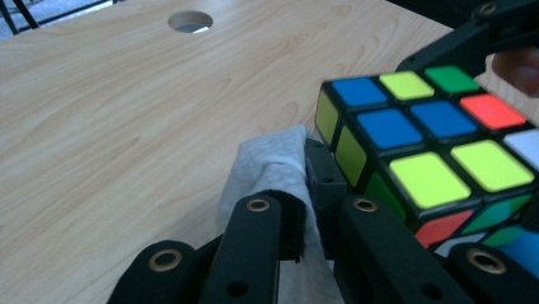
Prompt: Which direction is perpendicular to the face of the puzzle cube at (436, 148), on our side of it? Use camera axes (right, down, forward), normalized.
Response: [-0.05, -0.66, -0.75]

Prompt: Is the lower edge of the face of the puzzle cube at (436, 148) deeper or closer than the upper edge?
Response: closer

